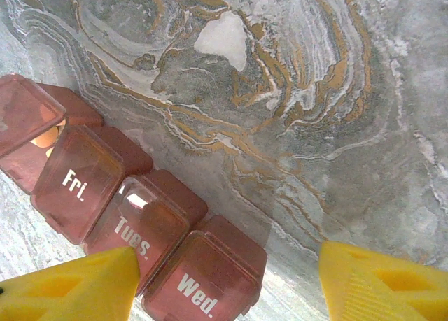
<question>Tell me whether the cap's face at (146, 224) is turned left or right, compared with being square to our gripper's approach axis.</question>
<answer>Left</answer>
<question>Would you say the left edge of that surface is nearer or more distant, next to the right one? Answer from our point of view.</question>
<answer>More distant</answer>
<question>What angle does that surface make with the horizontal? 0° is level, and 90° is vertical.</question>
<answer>9°</answer>
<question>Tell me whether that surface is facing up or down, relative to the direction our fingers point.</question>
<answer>Up</answer>
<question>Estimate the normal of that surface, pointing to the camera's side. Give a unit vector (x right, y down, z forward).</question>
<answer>[-0.17, 0.02, -0.98]</answer>
